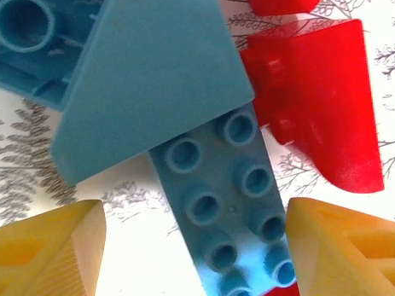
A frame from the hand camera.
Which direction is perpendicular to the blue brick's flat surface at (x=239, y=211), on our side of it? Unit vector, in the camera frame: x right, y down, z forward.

x=0.24, y=0.38, z=-0.89

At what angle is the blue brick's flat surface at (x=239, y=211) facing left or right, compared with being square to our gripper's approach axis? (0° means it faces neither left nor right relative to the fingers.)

14° right

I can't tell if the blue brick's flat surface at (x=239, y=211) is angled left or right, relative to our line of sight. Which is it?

Right

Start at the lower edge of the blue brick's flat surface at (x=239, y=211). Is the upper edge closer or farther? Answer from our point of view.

Closer

